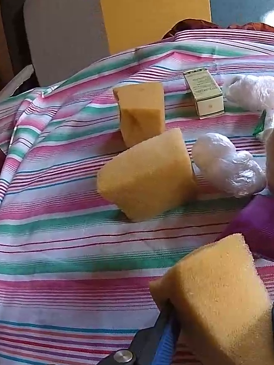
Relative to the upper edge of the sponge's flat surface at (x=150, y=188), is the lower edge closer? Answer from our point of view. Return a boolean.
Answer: False
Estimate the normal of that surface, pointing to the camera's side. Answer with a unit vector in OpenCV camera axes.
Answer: [0.25, 0.71, -0.66]
